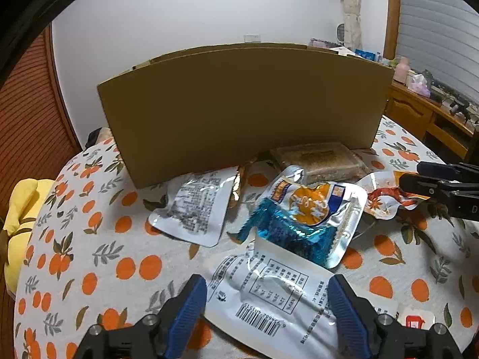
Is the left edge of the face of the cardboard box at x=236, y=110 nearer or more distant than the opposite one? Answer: Nearer.
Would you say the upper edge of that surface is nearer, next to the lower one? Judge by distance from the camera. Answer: Yes.
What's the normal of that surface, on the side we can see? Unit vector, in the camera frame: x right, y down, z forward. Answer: (0.22, 0.64, -0.73)
